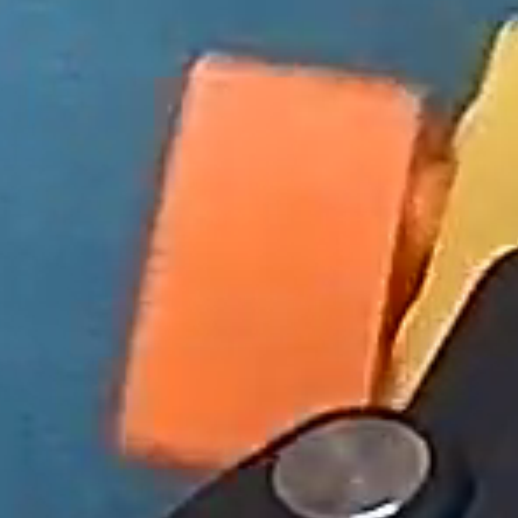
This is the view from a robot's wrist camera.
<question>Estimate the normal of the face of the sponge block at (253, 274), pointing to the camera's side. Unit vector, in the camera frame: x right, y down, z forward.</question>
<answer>x=-0.29, y=-0.28, z=-0.91</answer>
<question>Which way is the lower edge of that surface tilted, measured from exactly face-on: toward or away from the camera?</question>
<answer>Toward the camera</answer>
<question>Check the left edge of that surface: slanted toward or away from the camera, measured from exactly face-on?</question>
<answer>Away from the camera</answer>
